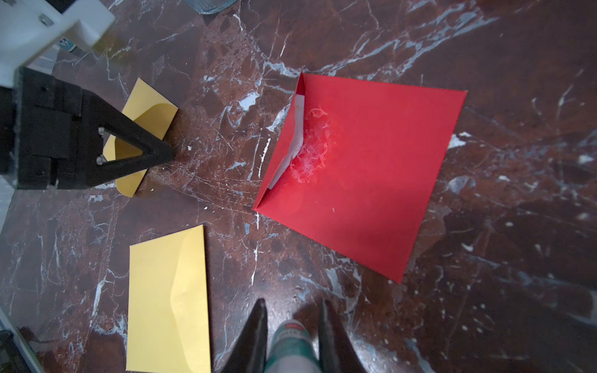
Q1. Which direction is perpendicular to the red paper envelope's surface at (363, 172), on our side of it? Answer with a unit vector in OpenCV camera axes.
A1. x=-0.36, y=-0.18, z=-0.92

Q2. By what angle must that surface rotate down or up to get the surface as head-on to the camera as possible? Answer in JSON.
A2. {"turn": "down", "degrees": 14}

